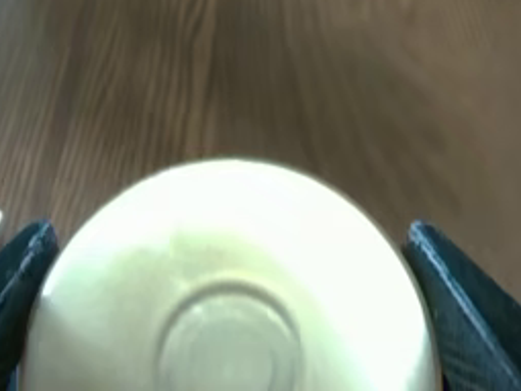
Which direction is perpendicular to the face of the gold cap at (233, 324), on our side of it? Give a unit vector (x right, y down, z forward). x=0.06, y=-0.12, z=-0.99
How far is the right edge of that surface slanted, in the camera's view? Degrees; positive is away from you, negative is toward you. 2
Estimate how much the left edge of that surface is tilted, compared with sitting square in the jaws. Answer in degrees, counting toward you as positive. 1
